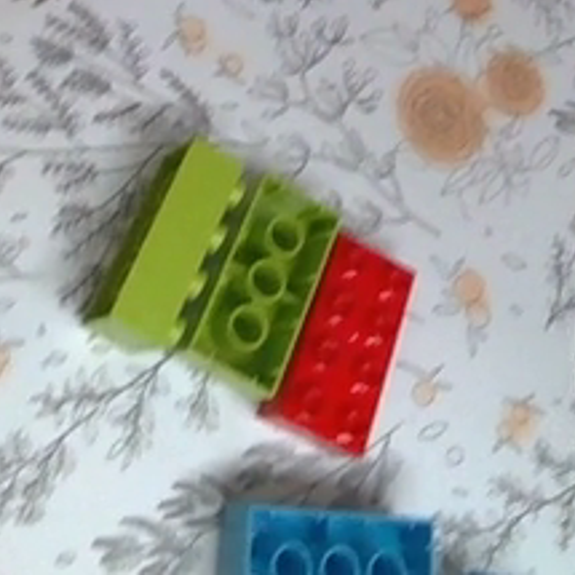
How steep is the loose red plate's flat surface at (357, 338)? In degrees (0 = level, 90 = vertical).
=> 1°
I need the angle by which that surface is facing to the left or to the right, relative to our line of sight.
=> right by 27°
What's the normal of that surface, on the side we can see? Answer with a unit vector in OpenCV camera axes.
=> (0.40, -0.09, -0.91)
